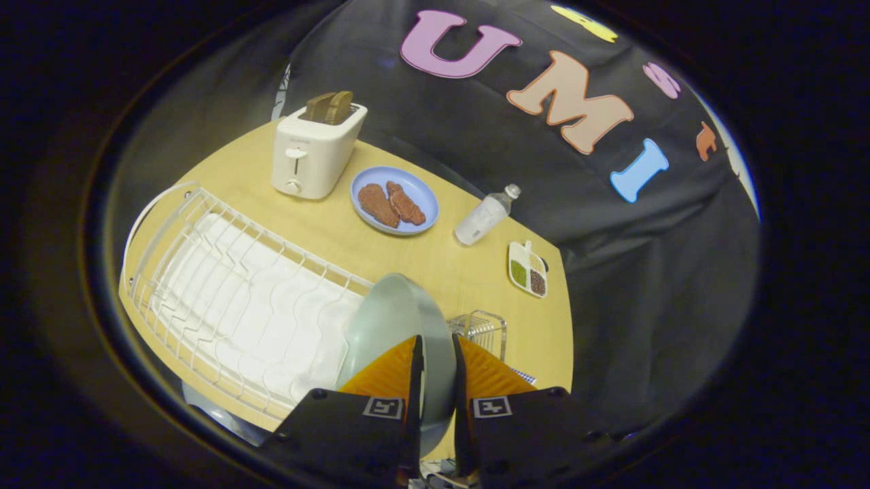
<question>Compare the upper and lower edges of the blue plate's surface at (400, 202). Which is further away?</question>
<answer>Upper.</answer>
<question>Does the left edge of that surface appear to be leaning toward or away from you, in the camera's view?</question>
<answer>Toward.</answer>
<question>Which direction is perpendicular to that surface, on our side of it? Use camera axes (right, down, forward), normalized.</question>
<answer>x=0.45, y=-0.56, z=-0.69</answer>
